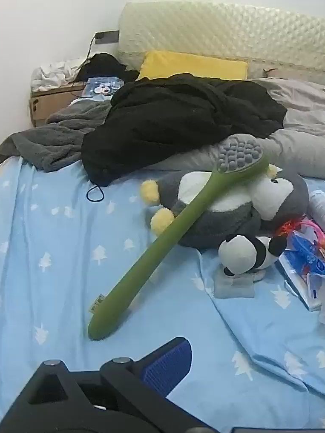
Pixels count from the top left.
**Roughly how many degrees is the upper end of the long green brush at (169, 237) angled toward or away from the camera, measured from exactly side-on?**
26 degrees away

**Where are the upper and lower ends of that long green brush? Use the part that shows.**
(259, 143) and (90, 338)

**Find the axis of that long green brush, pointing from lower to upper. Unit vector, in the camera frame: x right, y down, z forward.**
(0.63, -0.66, 0.40)

